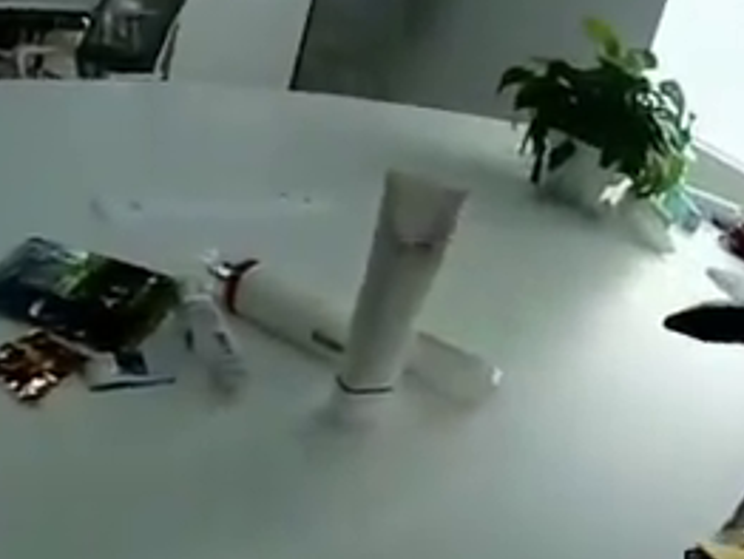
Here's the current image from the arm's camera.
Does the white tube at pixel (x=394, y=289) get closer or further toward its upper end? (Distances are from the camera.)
Closer
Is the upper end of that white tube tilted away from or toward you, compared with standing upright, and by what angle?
1° away from me
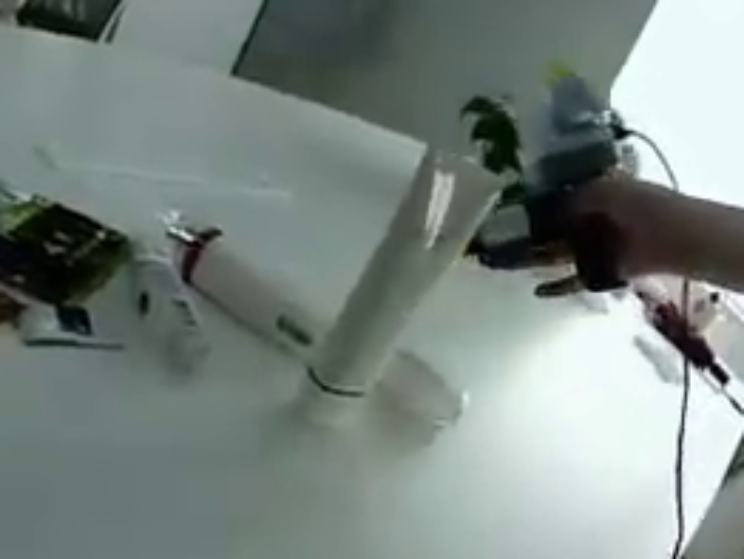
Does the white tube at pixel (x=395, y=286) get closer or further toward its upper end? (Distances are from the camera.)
Closer
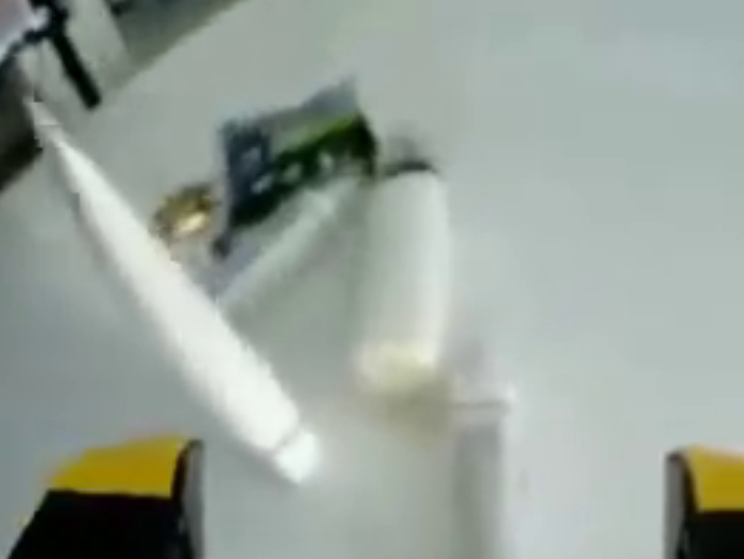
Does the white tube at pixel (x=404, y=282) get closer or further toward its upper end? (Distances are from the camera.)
Further
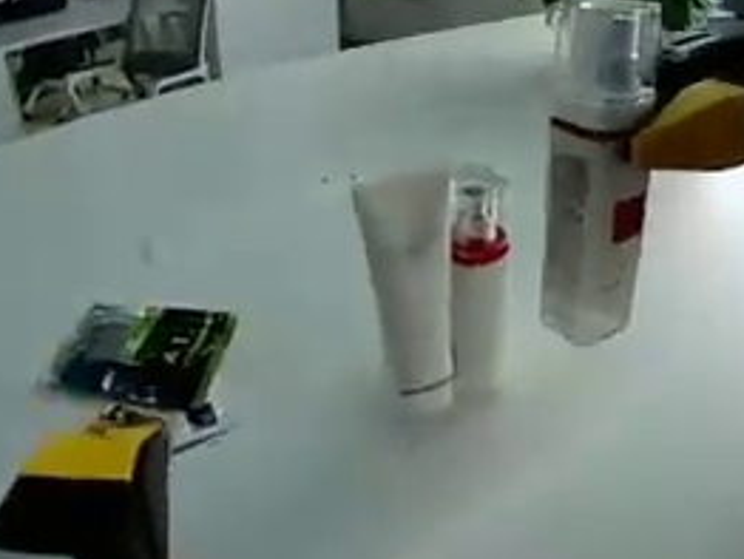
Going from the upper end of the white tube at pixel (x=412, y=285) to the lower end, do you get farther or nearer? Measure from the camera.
Farther
